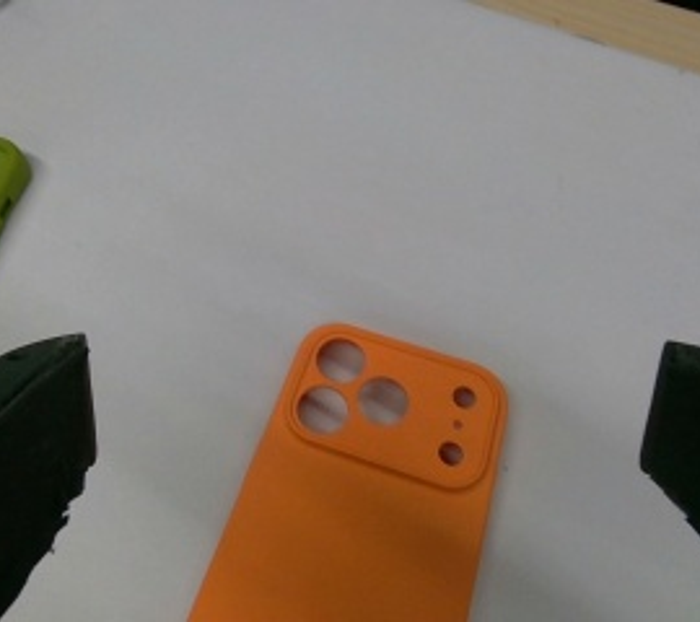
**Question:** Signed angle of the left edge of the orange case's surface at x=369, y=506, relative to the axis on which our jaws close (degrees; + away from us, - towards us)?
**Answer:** 2

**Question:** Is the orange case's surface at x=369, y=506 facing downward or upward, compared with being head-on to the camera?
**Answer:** Up.

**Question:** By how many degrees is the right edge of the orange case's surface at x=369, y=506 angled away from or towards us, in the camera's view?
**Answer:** 3 degrees away.

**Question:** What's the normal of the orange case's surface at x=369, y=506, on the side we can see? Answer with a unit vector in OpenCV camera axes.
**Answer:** x=0.03, y=-0.46, z=-0.89

